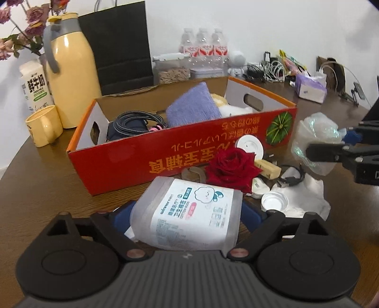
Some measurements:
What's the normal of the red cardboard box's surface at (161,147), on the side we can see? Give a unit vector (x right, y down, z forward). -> (0.33, 0.58, -0.75)
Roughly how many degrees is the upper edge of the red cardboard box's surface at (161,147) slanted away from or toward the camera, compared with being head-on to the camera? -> Toward by 34 deg
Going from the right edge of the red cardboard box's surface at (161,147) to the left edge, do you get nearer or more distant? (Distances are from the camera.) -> Nearer
